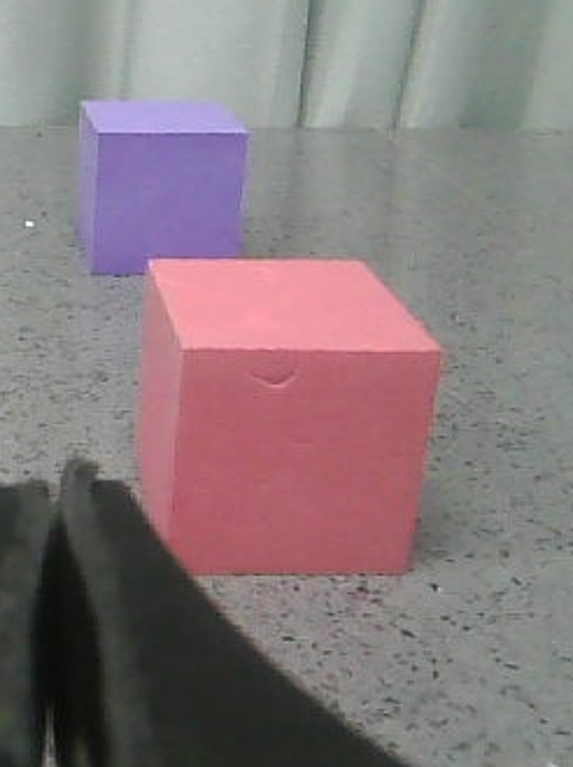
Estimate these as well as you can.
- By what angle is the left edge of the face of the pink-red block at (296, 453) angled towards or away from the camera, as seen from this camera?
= 14° towards.
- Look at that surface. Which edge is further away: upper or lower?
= Lower.
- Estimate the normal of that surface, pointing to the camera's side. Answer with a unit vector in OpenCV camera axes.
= [0.21, 0.44, -0.87]
